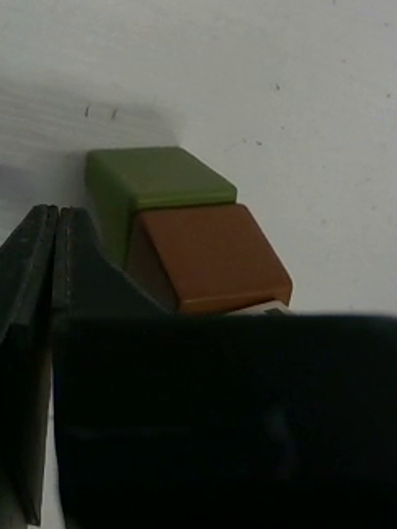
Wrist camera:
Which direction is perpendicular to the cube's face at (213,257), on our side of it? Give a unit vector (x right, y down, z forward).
[0.30, -0.61, -0.73]
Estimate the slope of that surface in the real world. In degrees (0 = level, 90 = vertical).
69°
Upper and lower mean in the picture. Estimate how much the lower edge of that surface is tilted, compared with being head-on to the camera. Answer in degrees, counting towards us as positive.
41
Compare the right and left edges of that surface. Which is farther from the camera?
right
